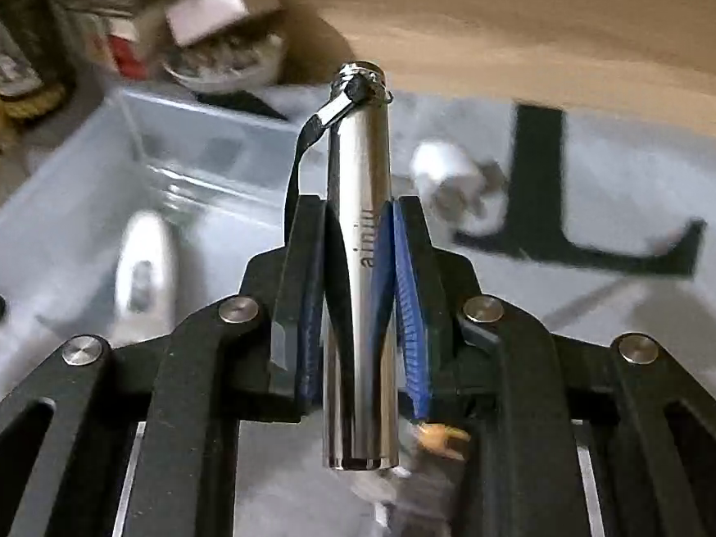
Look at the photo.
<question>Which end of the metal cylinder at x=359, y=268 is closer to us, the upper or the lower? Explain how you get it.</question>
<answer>Ends: upper x=359, y=62; lower x=359, y=470
Axis, lower to upper (right, down, forward): (0.00, -0.96, 0.27)
Result: lower</answer>
